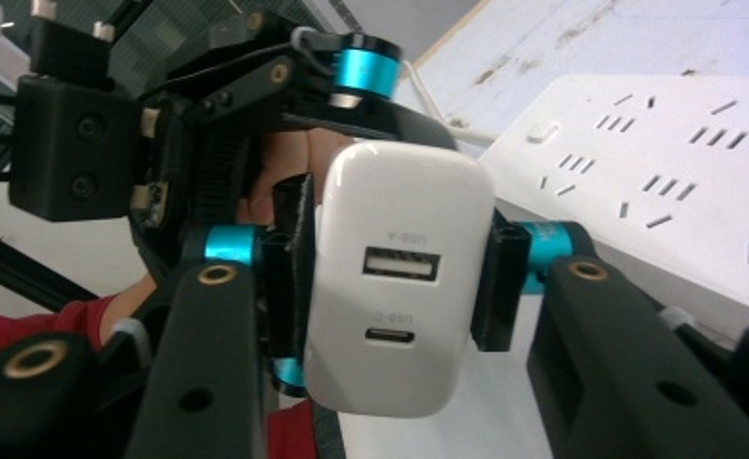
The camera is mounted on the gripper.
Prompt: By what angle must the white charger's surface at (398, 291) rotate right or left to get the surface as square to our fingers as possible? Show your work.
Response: Normal (right, down, forward): [0.06, 0.14, -0.99]
Fingers: [-0.07, -0.31, 0.95]
Result: Turn it 1° right.

